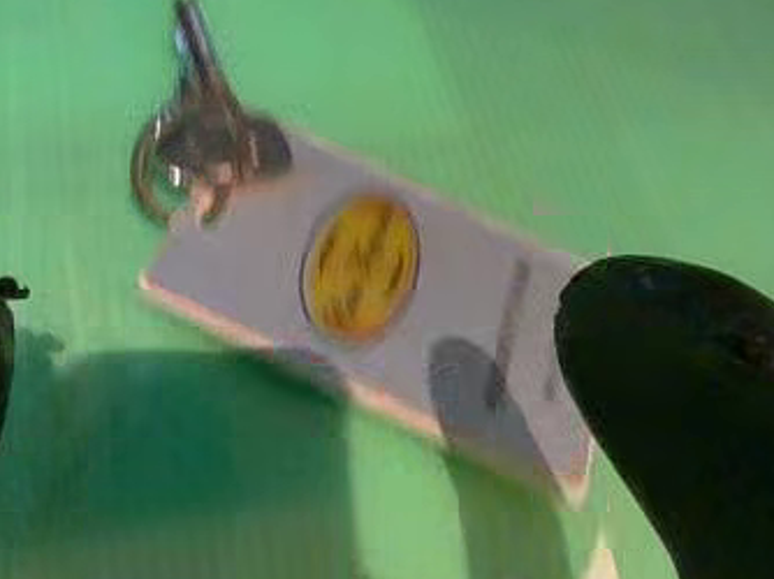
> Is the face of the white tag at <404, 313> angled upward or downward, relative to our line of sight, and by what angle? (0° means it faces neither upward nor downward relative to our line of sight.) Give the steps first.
Normal (right, down, forward): [0.31, -0.48, -0.82]
Result: Up by 29°.
